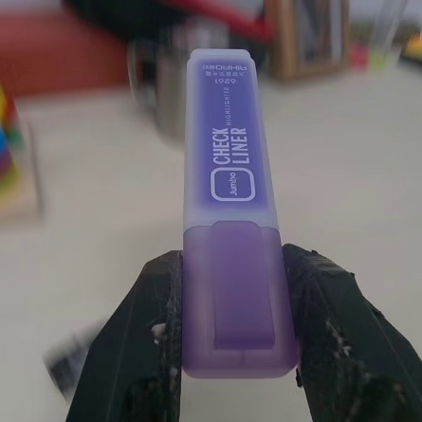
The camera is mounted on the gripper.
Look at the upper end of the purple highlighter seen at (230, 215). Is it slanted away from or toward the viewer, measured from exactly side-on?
away
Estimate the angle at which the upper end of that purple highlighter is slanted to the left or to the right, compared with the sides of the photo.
left by 4°
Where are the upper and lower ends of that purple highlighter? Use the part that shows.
(219, 47) and (241, 378)
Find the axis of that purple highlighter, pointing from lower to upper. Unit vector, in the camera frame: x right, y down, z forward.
x=-0.02, y=-0.76, z=0.65
